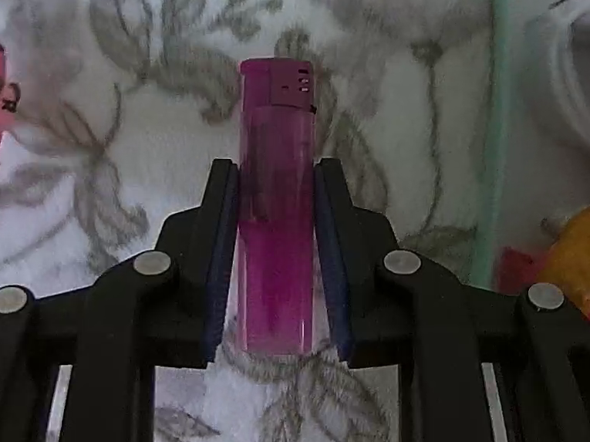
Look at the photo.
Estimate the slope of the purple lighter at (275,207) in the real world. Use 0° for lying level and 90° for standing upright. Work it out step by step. Ends: upper (275,58); lower (275,354)
Axis, lower to upper (right, down, forward): (0.00, -0.98, -0.17)
Up: (-0.16, 0.00, -0.99)
Result: 10°.
